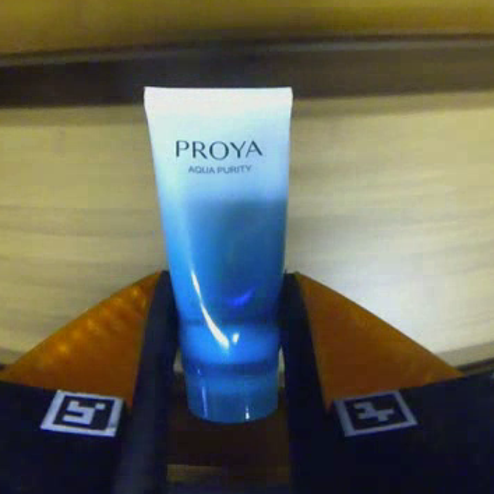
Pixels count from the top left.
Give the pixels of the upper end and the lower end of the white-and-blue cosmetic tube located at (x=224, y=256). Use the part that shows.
(x=219, y=85) and (x=231, y=423)
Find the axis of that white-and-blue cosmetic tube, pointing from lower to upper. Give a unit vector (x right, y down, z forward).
x=-0.02, y=-0.92, z=-0.39
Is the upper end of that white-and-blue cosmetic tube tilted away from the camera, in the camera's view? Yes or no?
No.
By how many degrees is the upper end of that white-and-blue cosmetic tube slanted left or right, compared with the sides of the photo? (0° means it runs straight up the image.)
2 degrees left.
